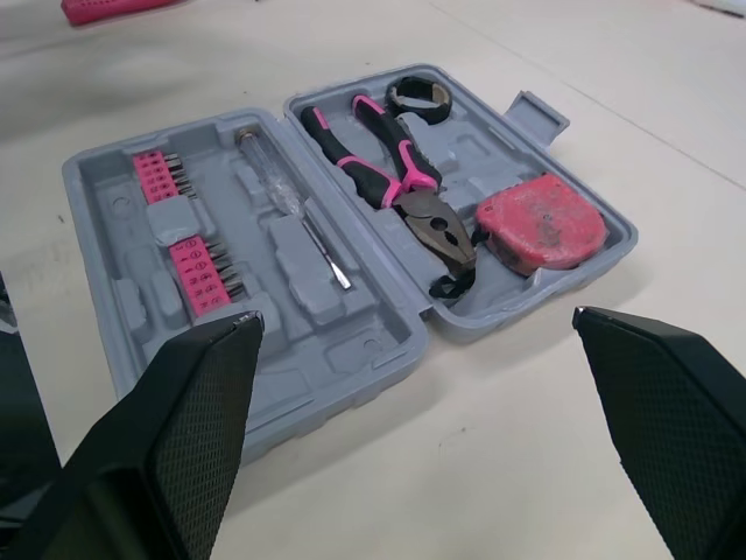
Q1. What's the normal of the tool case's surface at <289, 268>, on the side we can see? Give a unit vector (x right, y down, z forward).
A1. [-0.01, -0.62, -0.78]

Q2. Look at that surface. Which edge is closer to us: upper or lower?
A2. Lower.

